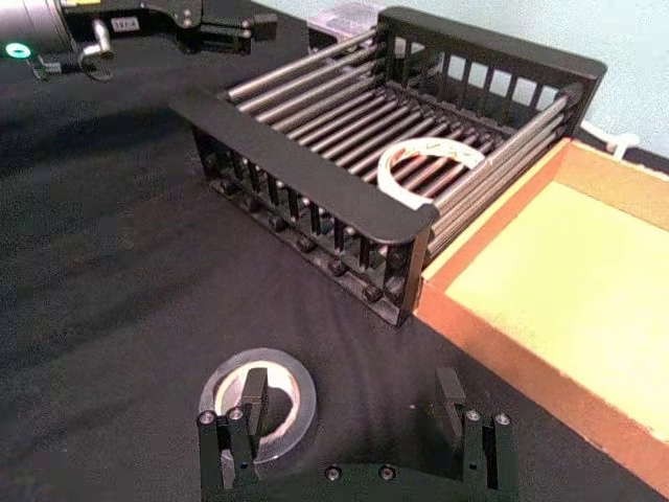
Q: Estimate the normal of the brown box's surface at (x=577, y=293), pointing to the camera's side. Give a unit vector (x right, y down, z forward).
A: [-0.03, -0.68, -0.73]
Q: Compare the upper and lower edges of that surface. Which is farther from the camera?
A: Upper.
